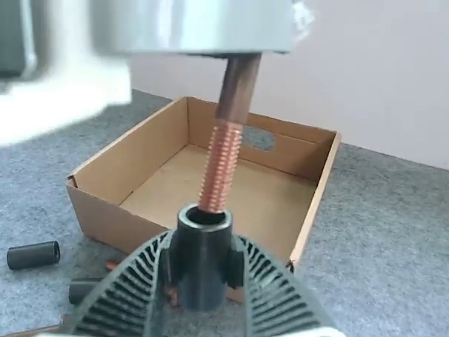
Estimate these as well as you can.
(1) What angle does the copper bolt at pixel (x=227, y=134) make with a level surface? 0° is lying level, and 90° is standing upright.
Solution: 69 degrees
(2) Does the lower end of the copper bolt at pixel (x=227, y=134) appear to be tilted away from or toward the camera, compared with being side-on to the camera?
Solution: away
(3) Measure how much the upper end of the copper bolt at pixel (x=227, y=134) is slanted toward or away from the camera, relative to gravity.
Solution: away by 18 degrees
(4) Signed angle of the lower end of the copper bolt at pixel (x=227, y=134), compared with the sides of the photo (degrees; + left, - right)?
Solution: 13
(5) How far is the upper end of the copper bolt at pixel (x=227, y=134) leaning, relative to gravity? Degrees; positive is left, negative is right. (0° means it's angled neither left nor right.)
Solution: -12
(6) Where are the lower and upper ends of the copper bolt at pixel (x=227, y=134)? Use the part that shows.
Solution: (x=209, y=212) and (x=246, y=50)
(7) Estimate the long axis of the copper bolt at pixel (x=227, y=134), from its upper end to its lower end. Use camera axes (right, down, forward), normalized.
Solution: x=-0.22, y=0.93, z=0.29
